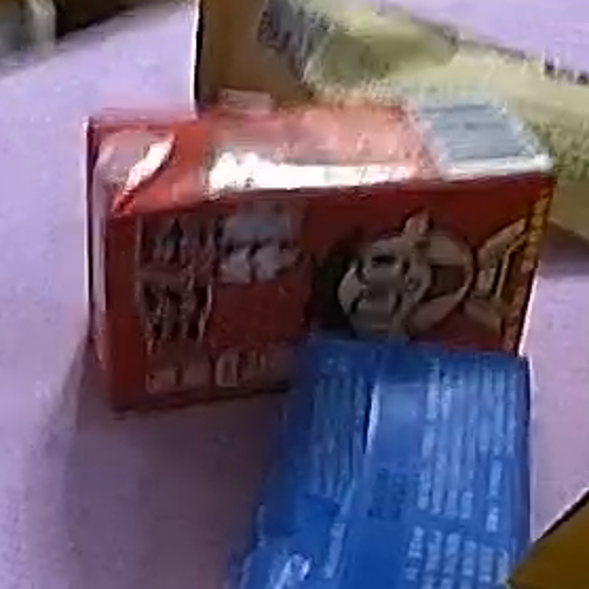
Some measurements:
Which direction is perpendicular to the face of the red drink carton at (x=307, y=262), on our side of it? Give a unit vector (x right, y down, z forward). [0.16, 0.52, -0.84]
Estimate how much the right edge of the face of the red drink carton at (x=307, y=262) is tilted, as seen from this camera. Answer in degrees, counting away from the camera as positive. 11
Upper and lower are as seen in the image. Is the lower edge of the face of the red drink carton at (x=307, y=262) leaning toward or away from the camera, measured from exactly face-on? Away from the camera.
